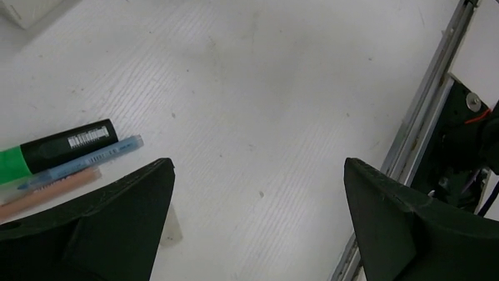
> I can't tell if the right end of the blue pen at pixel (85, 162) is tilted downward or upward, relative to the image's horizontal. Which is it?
up
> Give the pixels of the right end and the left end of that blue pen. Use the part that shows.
(142, 139) and (18, 189)
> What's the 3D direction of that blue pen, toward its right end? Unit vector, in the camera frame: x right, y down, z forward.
[0.86, -0.39, 0.31]
